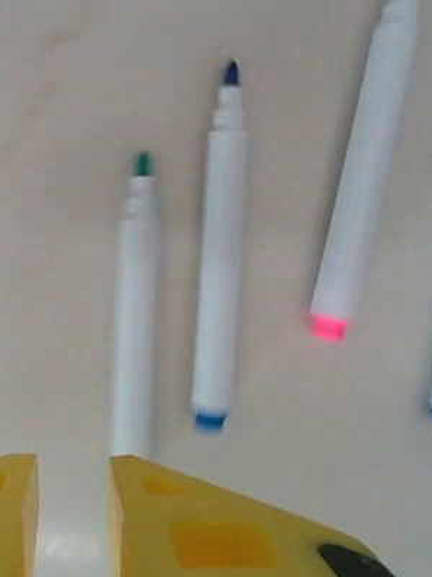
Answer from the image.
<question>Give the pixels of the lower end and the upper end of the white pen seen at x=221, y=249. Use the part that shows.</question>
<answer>x=209, y=430 and x=232, y=61</answer>
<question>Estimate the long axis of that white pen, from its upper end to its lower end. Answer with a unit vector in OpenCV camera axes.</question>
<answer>(-0.06, 0.99, 0.14)</answer>
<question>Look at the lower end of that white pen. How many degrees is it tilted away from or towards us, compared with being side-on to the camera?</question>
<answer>5 degrees away from us</answer>
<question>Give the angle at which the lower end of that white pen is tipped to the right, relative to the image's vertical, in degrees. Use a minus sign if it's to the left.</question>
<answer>-4</answer>
